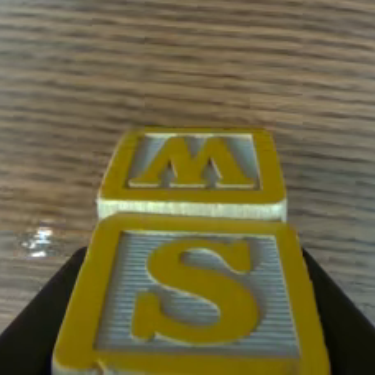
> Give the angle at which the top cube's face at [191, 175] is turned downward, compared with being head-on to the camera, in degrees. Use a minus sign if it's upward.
-58
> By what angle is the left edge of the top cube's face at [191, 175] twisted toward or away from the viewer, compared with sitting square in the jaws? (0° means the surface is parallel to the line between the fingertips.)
away by 2°
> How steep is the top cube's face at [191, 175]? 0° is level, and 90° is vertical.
86°
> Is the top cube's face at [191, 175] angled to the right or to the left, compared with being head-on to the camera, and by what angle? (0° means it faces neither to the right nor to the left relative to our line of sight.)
left by 3°
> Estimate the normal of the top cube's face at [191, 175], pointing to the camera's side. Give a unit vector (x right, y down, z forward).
x=-0.03, y=-0.84, z=-0.55
